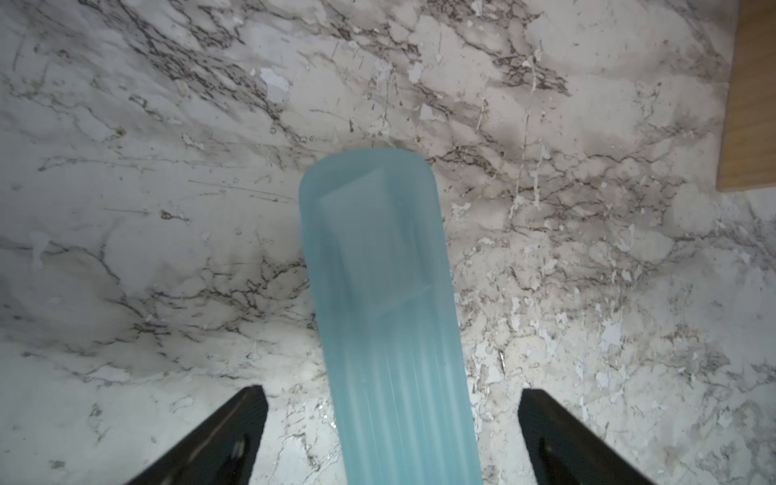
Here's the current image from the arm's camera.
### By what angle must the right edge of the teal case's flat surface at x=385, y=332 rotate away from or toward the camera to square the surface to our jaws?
Turn it 19 degrees toward the camera

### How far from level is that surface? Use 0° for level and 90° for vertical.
1 degree

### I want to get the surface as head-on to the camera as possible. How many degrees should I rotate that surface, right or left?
Turn it 19 degrees left

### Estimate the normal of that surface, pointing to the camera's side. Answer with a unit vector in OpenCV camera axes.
x=0.31, y=-0.01, z=-0.95

